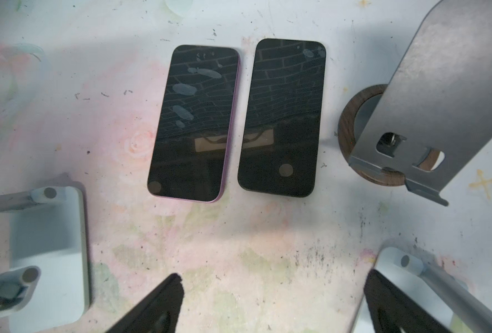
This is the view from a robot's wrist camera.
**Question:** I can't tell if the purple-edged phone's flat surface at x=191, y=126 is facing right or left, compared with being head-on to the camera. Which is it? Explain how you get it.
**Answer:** Normal (right, down, forward): (-0.17, -0.18, -0.97)
Result: Left

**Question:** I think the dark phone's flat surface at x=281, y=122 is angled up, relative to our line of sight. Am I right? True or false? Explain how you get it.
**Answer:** Normal (right, down, forward): (-0.19, -0.18, -0.96)
Result: True

